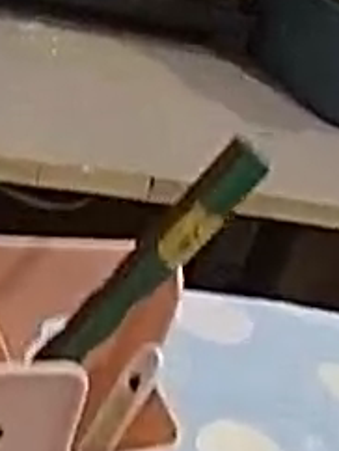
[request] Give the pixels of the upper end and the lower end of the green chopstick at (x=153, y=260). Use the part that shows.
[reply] (x=257, y=151) and (x=47, y=367)
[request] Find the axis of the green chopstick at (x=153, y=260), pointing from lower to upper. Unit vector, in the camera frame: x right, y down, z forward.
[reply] (0.68, -0.70, -0.23)
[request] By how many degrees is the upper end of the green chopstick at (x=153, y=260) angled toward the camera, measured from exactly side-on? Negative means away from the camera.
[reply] 15
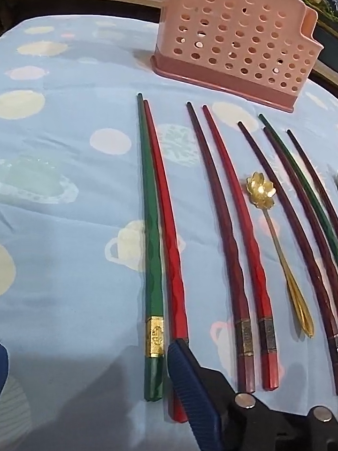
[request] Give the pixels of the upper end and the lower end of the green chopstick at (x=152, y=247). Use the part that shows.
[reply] (x=139, y=94) and (x=152, y=401)
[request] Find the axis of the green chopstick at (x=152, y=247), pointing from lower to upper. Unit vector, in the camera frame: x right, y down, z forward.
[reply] (-0.07, -0.83, 0.56)
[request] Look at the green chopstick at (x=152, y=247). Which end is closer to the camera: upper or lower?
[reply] Lower
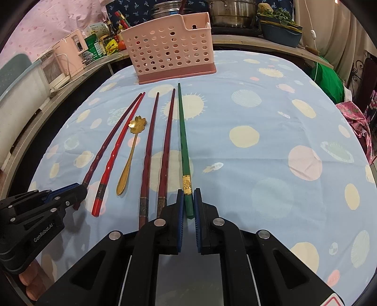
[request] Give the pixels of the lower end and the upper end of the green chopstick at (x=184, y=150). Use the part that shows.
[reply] (x=190, y=219) and (x=179, y=82)
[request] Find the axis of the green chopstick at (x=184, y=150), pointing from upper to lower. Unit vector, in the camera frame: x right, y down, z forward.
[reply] (0.08, 0.78, -0.62)
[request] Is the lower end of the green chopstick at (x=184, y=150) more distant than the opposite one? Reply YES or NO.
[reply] NO
